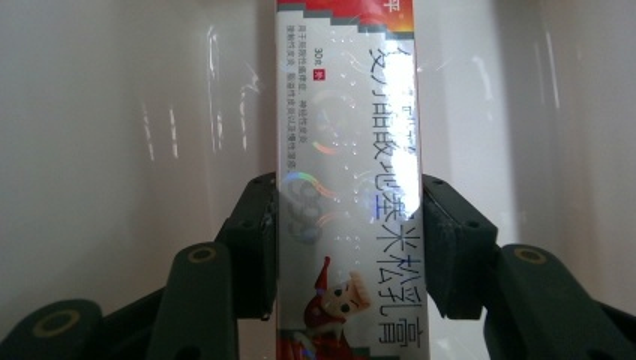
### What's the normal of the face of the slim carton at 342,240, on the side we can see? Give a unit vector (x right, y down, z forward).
[-0.07, -0.15, -0.99]

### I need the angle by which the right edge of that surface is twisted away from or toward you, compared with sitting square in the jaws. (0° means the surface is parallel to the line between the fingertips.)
Toward me by 5 deg.

